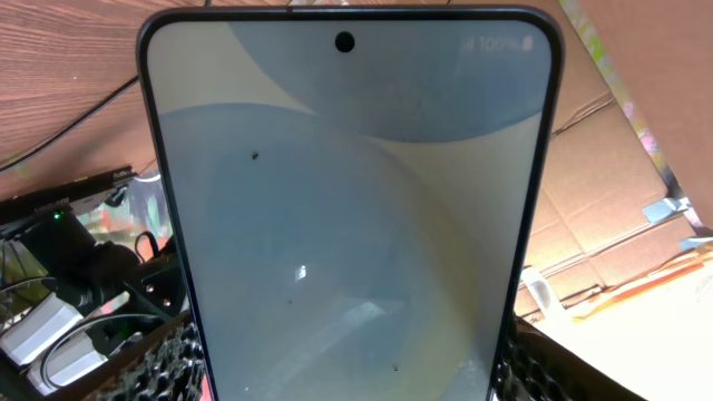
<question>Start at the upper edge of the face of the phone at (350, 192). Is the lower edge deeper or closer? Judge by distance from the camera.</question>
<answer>Deeper.</answer>
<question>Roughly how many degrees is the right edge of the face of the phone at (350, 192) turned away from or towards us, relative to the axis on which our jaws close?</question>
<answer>1° towards us.</answer>
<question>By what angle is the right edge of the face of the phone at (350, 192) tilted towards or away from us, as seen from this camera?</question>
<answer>3° towards us.</answer>
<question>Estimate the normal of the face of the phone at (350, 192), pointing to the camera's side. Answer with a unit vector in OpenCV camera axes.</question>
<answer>[-0.03, 0.37, -0.93]</answer>
